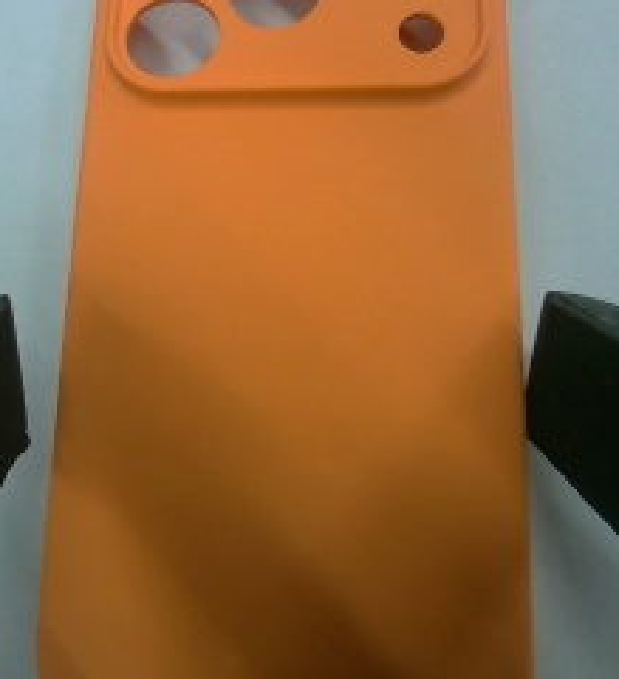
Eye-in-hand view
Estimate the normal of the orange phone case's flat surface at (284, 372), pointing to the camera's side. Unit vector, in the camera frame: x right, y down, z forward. x=0.05, y=-0.16, z=-0.99
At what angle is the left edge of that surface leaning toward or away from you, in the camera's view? 0 degrees.
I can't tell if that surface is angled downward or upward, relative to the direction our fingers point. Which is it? Up.
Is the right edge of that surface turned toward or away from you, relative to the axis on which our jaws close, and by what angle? 5 degrees toward.
